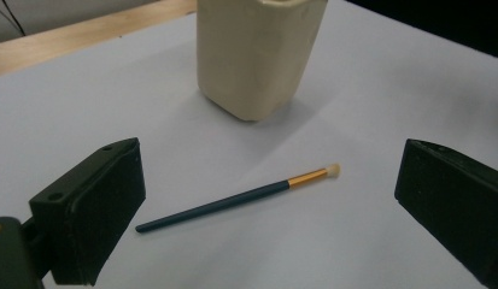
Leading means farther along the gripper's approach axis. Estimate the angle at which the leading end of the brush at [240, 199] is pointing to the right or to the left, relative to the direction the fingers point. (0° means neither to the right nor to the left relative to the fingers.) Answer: 68 deg right
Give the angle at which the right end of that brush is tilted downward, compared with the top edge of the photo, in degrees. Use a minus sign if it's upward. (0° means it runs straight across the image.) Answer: -17
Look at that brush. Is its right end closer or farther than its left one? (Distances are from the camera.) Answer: farther
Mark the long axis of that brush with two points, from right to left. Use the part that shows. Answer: [339, 167] and [136, 231]
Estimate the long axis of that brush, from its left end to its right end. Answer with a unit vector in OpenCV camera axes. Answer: [0.91, -0.22, 0.34]
